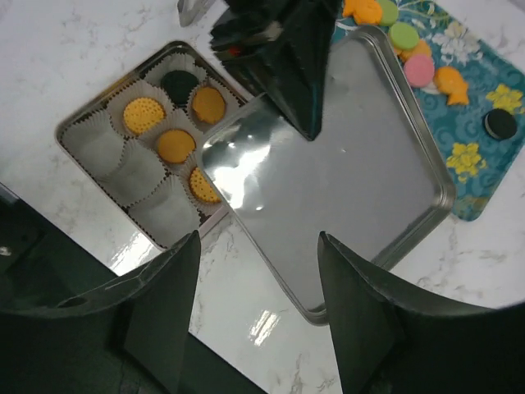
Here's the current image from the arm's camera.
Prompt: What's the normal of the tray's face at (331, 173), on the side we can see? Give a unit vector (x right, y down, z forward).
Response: [0.37, 0.10, -0.92]

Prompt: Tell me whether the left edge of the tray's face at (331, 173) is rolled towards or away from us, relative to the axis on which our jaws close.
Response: towards

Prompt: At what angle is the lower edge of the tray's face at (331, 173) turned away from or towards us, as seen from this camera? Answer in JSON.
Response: {"direction": "away", "degrees": 3}

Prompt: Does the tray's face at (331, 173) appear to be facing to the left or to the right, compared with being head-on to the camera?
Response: right

